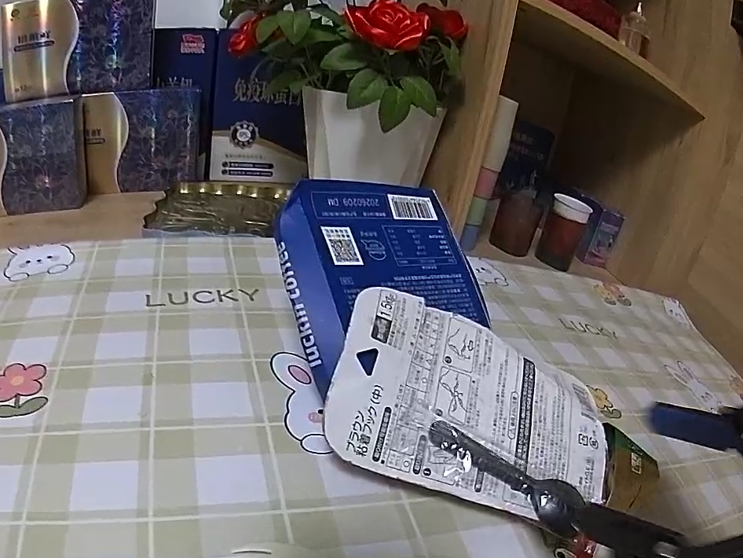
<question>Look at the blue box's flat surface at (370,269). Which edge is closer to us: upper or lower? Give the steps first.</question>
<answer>Normal (right, down, forward): [0.48, -0.46, -0.75]
Result: The lower edge.</answer>
